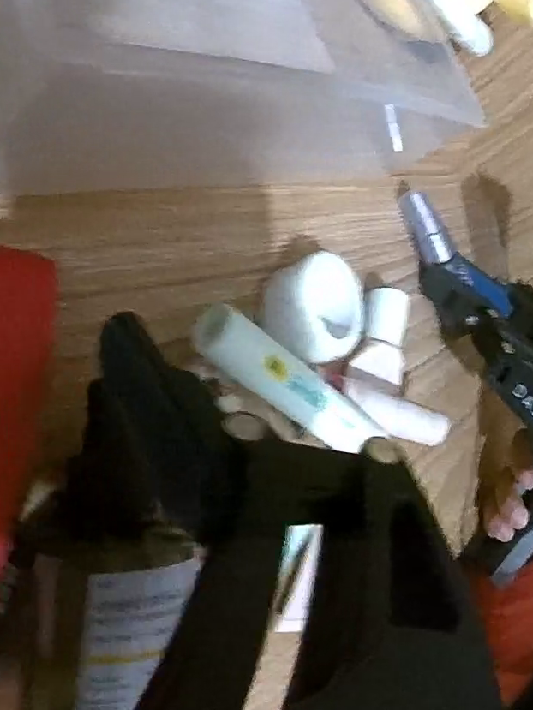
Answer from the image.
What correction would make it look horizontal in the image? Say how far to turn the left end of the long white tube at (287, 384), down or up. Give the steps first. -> Ends: left (198, 319); right (374, 450)
Result: turn it 37° down
